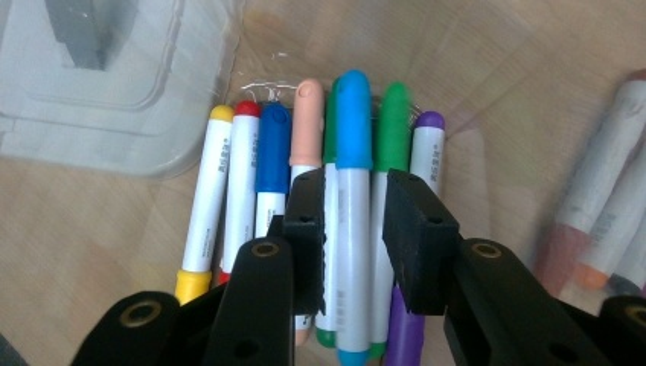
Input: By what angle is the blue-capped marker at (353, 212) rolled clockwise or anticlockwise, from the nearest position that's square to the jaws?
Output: clockwise by 1°
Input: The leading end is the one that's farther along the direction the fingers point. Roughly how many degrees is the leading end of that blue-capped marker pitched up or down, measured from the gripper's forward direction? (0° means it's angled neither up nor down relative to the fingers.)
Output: up by 69°
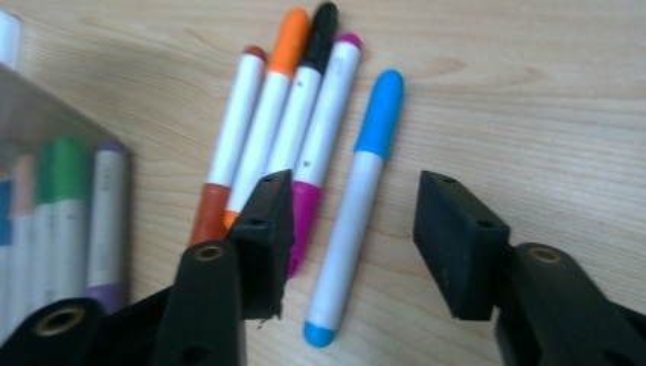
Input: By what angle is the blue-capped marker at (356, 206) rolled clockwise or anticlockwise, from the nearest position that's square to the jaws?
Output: clockwise by 19°
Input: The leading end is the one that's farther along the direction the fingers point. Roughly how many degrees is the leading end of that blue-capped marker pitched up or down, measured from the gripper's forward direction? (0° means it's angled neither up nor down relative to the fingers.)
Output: up by 61°
